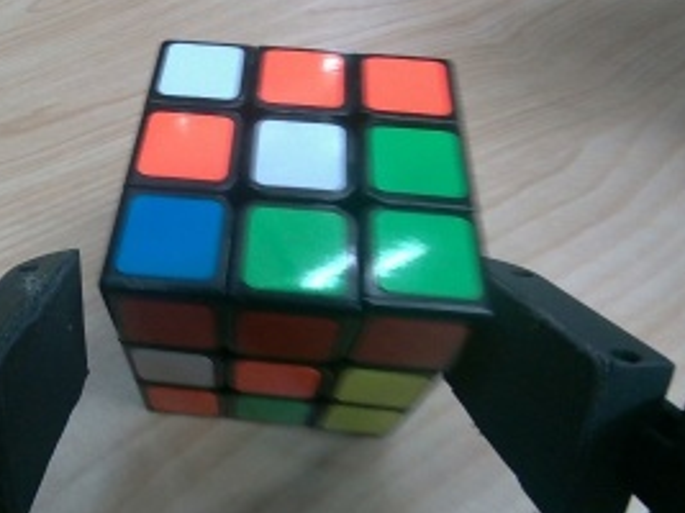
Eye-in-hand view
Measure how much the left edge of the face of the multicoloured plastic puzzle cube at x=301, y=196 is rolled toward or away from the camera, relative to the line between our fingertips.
1° away
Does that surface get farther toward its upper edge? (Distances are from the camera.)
Yes
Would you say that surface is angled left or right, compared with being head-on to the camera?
Right
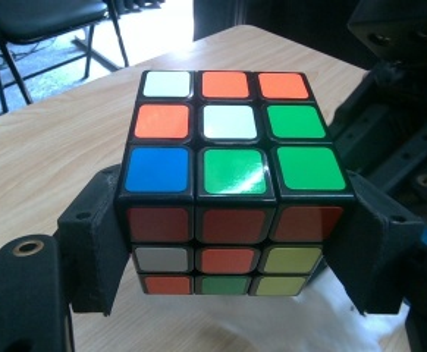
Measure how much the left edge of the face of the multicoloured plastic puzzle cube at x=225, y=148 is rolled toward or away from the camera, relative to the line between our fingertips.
1° toward
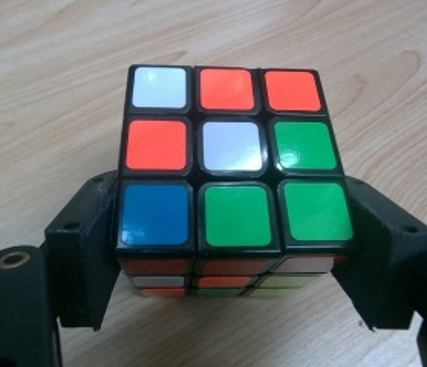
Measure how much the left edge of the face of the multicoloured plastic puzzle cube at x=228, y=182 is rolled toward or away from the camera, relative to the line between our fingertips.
2° toward
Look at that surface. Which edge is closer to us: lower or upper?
Lower
